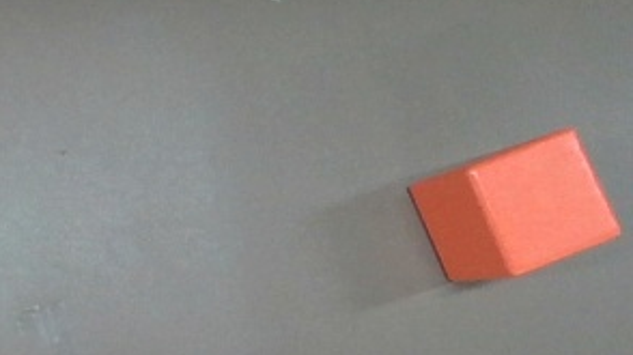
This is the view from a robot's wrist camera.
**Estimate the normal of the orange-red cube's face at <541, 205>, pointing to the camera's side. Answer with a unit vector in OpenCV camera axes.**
(0.36, -0.17, -0.92)

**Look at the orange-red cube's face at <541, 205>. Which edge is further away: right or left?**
Right

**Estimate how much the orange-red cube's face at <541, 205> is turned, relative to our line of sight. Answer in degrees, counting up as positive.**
9

